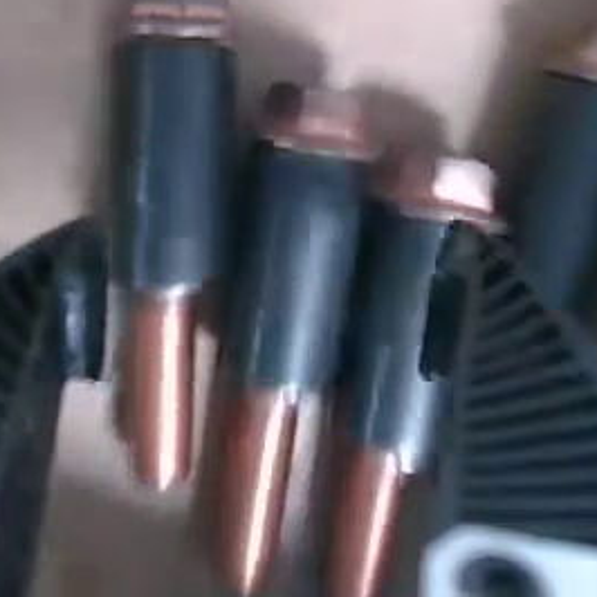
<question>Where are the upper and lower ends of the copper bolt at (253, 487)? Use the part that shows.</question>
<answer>(267, 387) and (238, 593)</answer>
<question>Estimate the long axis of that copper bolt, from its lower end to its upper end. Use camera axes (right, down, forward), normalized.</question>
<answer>(0.15, -0.95, -0.28)</answer>
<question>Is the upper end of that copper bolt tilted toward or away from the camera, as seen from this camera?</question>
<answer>Toward</answer>
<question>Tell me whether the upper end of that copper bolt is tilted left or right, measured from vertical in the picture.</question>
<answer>Right</answer>
